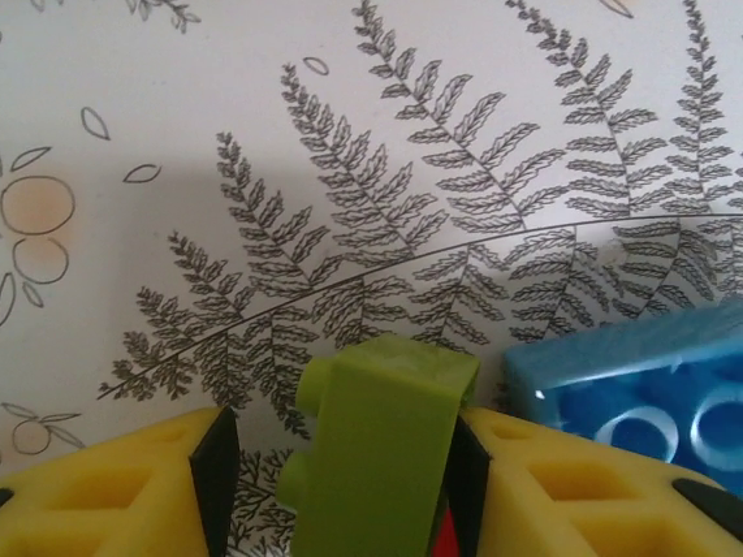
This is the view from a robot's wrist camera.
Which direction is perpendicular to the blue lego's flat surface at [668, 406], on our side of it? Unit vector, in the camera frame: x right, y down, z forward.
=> [0.17, 0.08, -0.98]
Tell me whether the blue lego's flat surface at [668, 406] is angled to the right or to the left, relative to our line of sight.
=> right
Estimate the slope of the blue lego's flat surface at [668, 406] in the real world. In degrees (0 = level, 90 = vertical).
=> 4 degrees
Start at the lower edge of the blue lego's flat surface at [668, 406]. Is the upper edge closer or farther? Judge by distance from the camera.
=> closer
